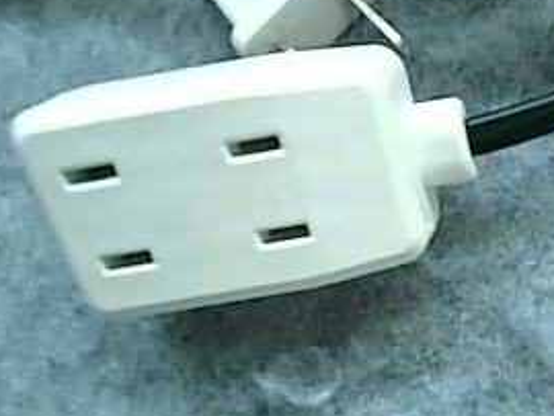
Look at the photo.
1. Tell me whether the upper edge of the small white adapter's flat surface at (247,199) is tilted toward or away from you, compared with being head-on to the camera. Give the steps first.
Normal (right, down, forward): (-0.29, 0.25, -0.92)
Result: Toward.
